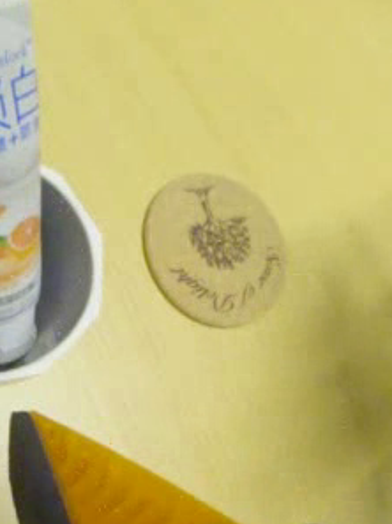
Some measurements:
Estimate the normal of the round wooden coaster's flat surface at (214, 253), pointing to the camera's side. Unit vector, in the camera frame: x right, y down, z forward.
[0.51, -0.31, -0.80]

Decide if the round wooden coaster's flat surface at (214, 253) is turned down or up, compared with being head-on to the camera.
Up.

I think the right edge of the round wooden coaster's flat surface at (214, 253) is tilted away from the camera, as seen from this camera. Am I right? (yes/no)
Yes.

